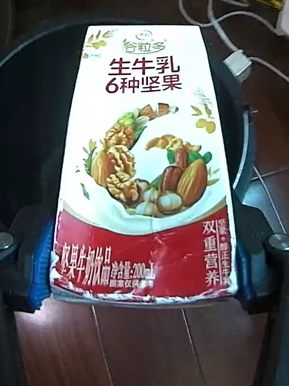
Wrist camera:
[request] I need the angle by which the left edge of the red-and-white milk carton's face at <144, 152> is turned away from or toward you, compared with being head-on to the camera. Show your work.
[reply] Normal (right, down, forward): (-0.04, -0.40, -0.92)
Result: away by 3°
